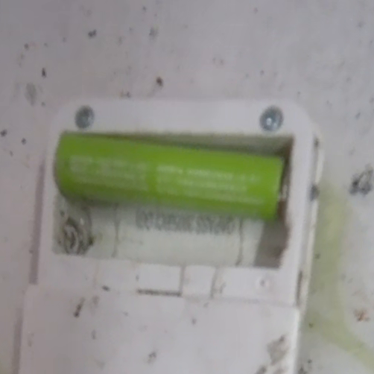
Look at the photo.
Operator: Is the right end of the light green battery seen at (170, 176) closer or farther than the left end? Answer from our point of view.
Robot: Closer
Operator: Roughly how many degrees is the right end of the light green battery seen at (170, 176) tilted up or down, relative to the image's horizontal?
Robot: 8 degrees down
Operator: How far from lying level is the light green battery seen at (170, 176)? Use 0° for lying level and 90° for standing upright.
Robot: 2 degrees
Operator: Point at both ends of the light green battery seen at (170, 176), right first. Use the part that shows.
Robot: (281, 191) and (54, 161)
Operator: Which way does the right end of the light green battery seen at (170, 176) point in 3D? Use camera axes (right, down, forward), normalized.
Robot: (0.96, 0.10, -0.26)
